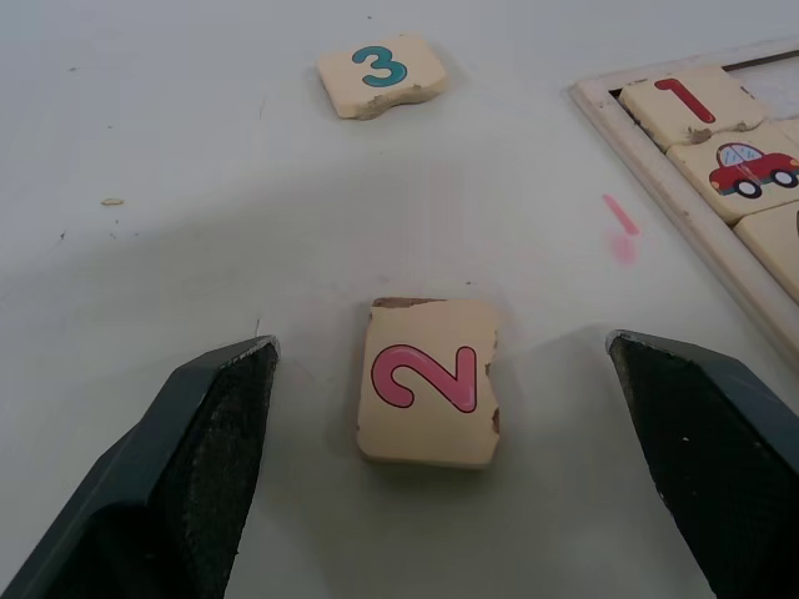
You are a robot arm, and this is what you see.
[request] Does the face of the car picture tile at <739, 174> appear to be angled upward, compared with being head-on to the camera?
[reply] yep
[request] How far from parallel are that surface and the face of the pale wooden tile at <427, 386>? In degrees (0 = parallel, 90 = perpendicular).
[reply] 2 deg
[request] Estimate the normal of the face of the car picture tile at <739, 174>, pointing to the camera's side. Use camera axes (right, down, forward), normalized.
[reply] [0.00, -0.51, -0.86]
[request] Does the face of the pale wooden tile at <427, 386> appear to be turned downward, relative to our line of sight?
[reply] nope
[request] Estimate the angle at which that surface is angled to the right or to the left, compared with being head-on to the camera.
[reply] right by 5 deg
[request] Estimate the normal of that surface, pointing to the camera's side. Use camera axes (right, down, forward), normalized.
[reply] [0.03, -0.52, -0.85]
